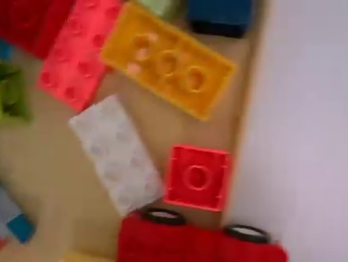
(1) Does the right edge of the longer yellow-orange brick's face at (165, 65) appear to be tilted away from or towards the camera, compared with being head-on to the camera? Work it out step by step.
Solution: Normal (right, down, forward): [-0.12, -0.04, -0.99]
Result: Towards the camera.
